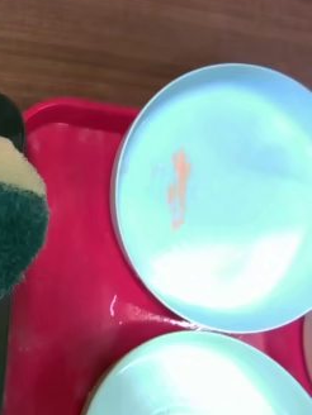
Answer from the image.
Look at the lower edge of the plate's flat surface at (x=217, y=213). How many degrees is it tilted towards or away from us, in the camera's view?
away by 1°
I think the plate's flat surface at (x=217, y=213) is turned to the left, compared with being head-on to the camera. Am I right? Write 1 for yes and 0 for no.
0
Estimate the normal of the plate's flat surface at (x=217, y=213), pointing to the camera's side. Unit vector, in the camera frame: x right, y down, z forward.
[0.60, 0.00, -0.80]
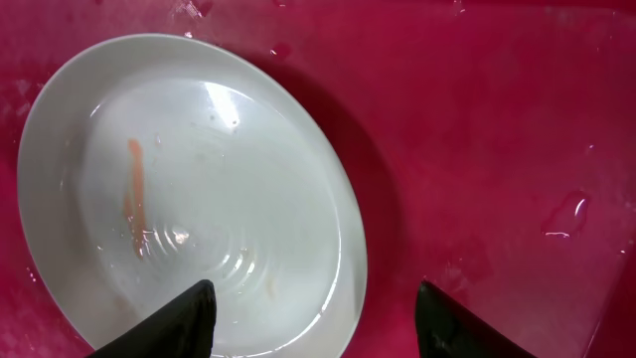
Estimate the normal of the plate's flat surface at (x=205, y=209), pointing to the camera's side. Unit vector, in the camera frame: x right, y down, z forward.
[-0.25, 0.23, -0.94]
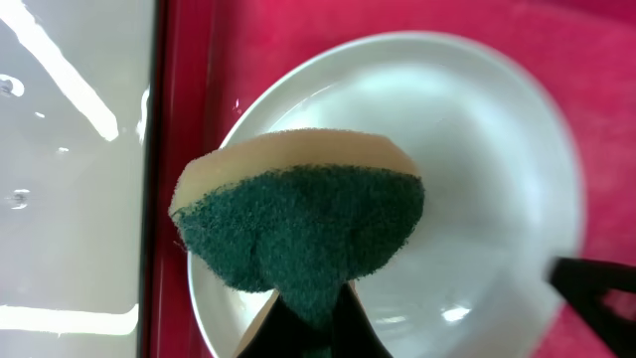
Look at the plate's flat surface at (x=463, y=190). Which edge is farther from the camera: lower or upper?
lower
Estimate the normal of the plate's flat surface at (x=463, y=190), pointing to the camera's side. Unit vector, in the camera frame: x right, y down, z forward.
[0.18, 0.19, -0.97]
